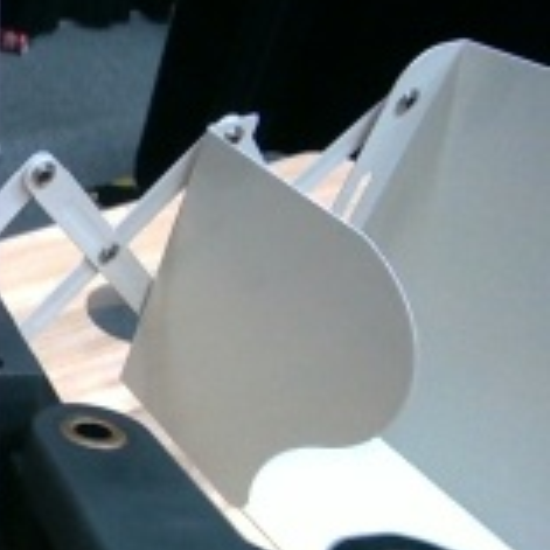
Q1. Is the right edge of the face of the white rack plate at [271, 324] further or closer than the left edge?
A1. closer

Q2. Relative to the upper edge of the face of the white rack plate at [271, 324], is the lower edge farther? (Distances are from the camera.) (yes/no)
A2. yes

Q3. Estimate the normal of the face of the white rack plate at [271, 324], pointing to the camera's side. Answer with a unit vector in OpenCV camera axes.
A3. x=-0.68, y=0.25, z=-0.69

